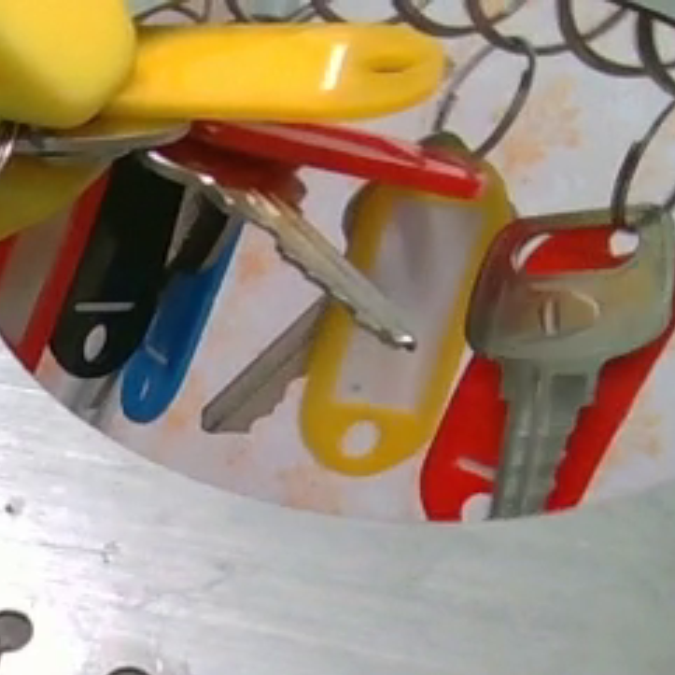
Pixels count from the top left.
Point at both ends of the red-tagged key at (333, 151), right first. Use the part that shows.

(485, 178) and (190, 126)

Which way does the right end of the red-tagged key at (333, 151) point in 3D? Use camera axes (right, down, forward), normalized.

[0.79, 0.14, 0.60]

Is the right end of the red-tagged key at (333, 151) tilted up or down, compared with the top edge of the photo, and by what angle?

down by 10 degrees

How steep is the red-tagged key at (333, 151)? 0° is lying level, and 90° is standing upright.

10 degrees

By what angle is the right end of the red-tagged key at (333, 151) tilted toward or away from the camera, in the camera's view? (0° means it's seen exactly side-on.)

away from the camera by 35 degrees

